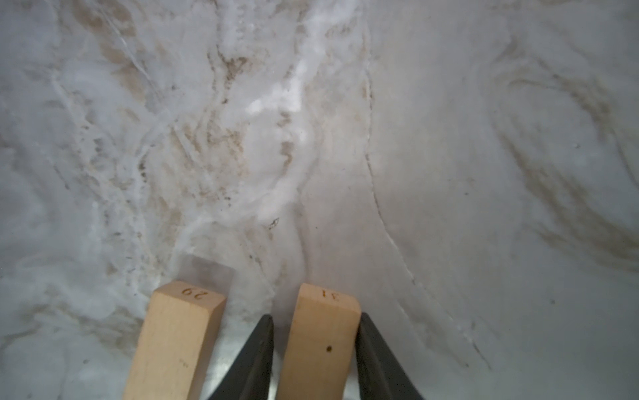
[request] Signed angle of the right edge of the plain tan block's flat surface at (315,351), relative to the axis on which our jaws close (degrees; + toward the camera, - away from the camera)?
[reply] 1
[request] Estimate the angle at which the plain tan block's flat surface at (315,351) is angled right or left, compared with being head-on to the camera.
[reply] 0°
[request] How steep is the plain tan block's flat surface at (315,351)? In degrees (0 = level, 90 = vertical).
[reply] 5°
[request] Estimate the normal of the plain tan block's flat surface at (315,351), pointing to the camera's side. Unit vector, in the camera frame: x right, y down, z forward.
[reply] (0.01, -0.13, -0.99)
